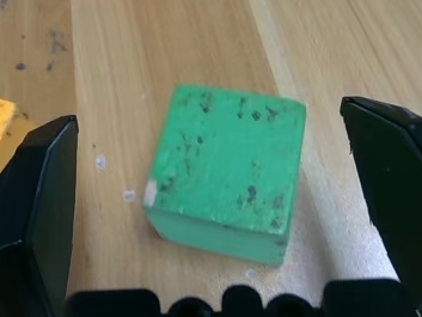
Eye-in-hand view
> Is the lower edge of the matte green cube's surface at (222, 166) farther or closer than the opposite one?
Closer.
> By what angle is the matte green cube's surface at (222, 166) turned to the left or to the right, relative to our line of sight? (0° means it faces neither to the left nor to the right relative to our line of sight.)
2° to the left.
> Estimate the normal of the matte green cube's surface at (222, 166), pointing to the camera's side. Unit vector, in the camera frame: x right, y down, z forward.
[-0.06, -0.39, -0.92]
